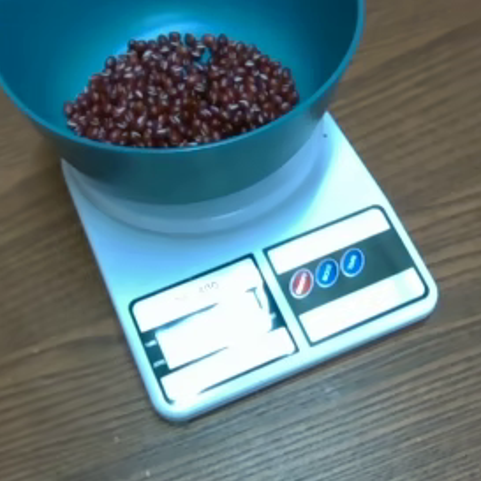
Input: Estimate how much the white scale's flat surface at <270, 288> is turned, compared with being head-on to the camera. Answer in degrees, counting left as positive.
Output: -4
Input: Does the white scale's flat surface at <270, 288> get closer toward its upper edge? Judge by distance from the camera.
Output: No.
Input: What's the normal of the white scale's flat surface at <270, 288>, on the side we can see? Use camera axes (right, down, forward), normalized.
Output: [0.02, -0.44, -0.90]
